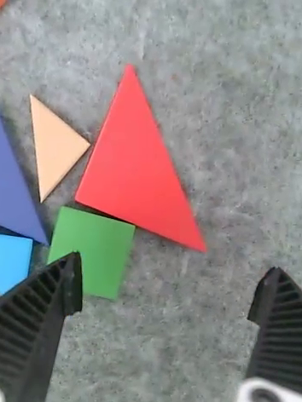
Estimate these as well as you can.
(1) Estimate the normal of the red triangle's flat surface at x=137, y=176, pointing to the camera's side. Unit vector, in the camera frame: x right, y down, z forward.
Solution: (0.34, -0.03, -0.94)
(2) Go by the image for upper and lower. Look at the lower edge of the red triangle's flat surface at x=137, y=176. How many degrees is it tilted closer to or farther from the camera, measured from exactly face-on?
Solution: 5 degrees closer to the camera
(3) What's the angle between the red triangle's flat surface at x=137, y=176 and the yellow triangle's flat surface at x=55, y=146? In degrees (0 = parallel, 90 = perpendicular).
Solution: 5 degrees
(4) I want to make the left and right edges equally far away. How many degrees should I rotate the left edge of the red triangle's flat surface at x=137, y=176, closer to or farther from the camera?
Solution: turn it 18 degrees farther from the camera
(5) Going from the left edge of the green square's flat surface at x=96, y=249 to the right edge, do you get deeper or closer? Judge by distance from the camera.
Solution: deeper
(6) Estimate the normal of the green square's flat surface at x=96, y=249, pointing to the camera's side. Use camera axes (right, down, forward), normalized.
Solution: (0.30, 0.00, -0.95)
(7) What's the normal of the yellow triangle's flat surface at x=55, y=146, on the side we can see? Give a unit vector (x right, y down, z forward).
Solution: (0.27, -0.01, -0.96)
